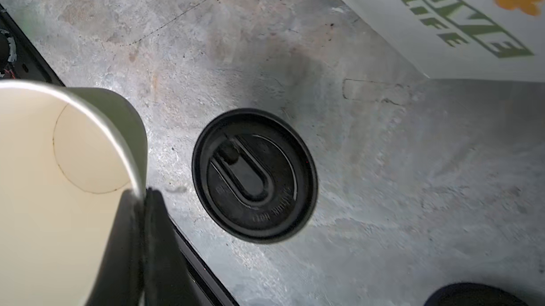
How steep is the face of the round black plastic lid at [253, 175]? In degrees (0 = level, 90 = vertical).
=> 1 degree
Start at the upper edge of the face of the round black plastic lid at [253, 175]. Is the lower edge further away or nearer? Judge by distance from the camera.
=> further away
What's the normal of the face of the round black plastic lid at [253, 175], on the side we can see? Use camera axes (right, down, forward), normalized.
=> x=0.03, y=0.16, z=-0.99
